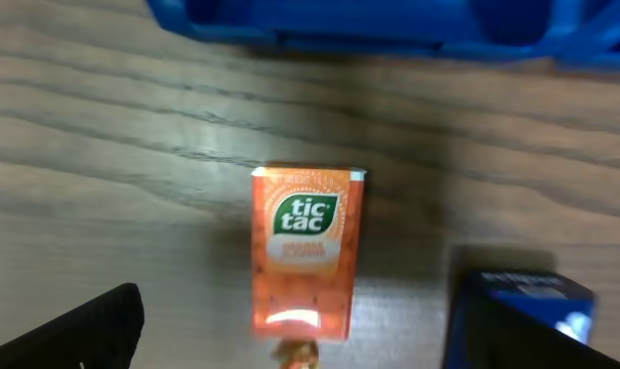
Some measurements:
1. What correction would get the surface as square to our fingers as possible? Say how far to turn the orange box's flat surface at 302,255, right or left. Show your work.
Normal (right, down, forward): [0.02, 0.22, -0.98]
Fingers: [0.02, -0.45, 0.89]
Result: Turn it left by 3°
